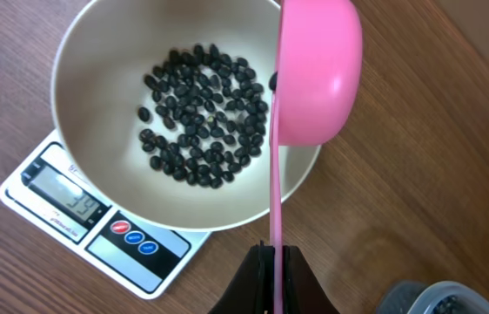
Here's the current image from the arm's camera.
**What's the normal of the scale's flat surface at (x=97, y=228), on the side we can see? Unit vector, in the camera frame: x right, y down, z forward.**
(0.11, 0.00, -0.99)

